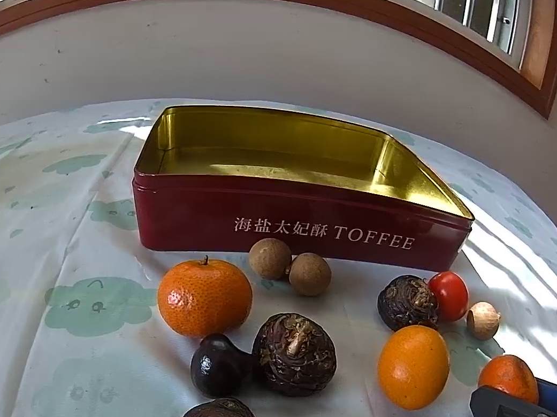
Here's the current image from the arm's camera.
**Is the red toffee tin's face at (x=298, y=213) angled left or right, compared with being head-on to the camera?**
Right.

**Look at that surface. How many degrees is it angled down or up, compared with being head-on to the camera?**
Down by 32°.

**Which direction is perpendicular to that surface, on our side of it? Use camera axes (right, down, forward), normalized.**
(0.15, 0.50, -0.85)

